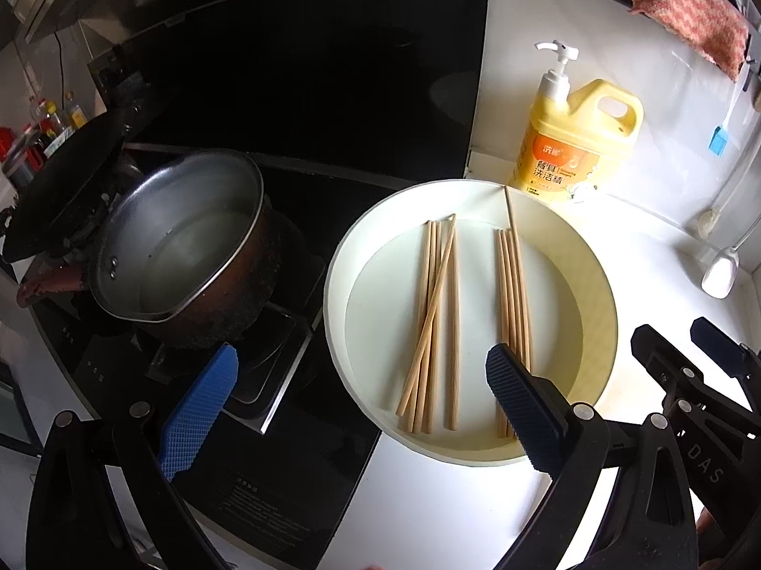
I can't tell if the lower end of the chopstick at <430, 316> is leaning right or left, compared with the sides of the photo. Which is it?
left

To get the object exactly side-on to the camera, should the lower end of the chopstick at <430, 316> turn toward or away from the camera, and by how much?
turn it 27° away from the camera

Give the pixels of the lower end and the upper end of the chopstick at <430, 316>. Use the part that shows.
<399, 416> and <454, 215>

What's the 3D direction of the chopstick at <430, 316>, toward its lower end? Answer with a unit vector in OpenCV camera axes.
(-0.31, 0.84, -0.45)

